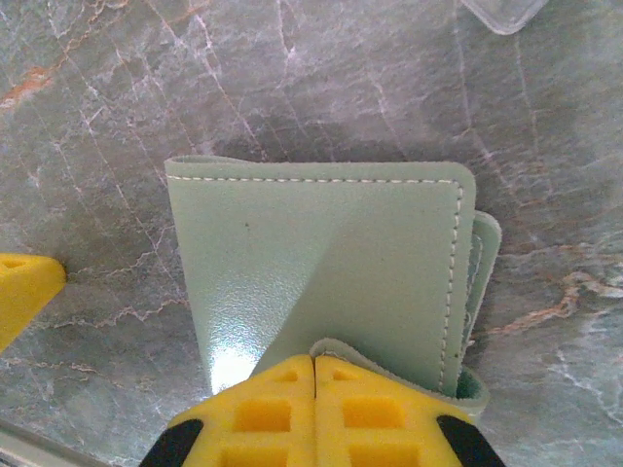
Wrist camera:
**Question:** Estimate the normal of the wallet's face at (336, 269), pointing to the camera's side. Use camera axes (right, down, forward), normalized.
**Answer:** (-0.31, 0.38, -0.87)

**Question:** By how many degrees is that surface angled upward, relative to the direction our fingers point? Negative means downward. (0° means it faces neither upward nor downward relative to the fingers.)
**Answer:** 3

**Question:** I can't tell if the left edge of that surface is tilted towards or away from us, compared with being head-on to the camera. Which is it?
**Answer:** Away from us

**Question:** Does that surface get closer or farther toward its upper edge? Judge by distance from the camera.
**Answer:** Closer

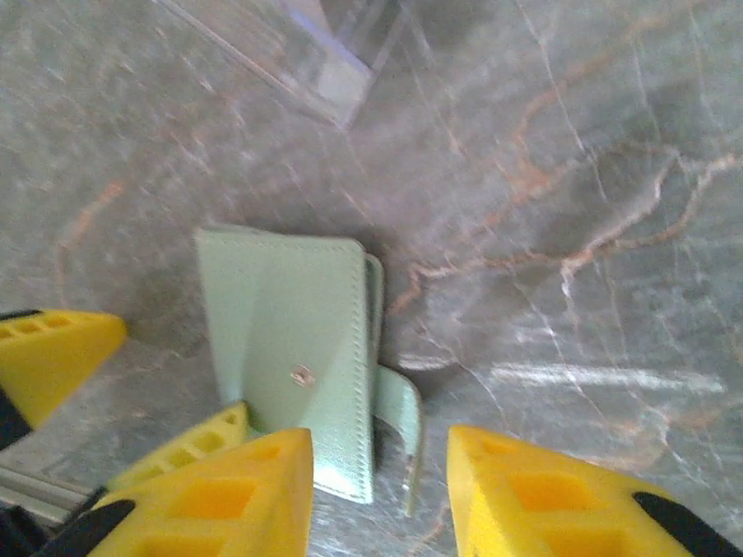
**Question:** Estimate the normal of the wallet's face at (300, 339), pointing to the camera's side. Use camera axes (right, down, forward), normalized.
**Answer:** (-0.47, 0.24, -0.85)

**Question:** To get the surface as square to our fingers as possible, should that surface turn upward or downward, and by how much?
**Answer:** Turn it downward by 11 degrees

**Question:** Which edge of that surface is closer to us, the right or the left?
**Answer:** The right edge

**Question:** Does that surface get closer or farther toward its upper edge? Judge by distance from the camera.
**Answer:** Closer

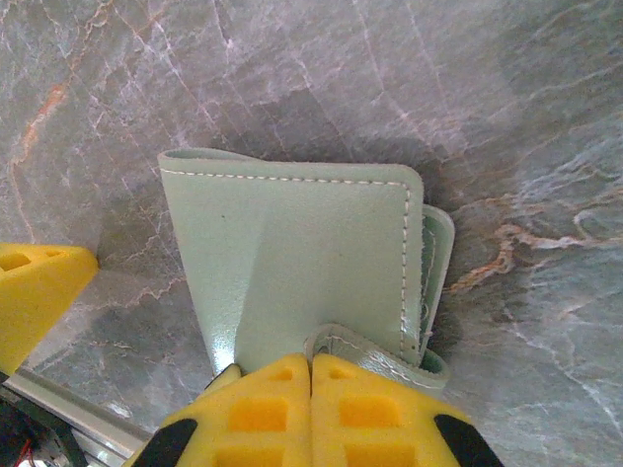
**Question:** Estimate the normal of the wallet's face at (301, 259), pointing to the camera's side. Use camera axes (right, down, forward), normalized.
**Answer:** (-0.43, 0.45, -0.79)

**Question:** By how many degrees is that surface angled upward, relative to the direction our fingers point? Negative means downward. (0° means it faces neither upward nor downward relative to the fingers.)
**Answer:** -3

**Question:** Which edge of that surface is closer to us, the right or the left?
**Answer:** The right edge

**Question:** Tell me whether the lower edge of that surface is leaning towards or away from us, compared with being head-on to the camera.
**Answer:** Away from us

